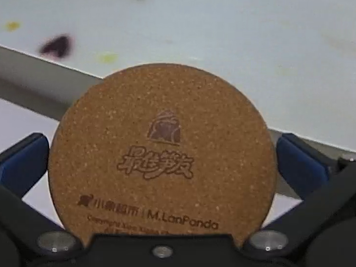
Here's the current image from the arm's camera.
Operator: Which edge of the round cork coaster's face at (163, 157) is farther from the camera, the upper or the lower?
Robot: Upper.
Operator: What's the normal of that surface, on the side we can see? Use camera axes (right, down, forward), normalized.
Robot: x=0.03, y=-0.31, z=-0.95
